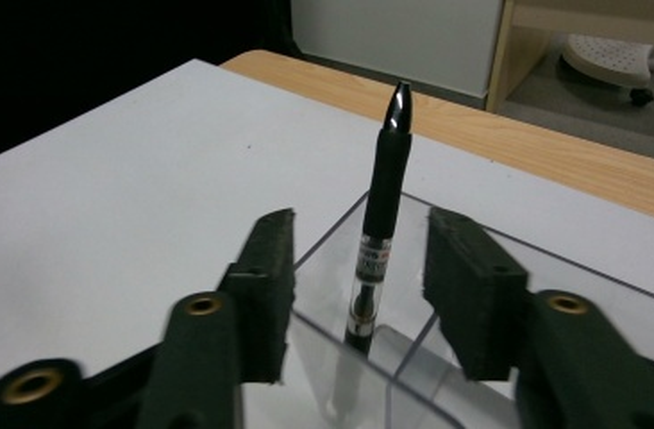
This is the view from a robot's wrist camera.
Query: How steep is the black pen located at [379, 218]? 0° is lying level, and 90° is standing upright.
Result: 64 degrees
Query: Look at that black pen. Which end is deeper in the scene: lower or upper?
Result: lower
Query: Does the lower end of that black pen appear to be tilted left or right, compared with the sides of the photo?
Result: left
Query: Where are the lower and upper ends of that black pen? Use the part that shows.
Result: [355, 352] and [404, 82]
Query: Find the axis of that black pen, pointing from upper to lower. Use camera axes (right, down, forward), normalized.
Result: [-0.11, 0.91, 0.39]
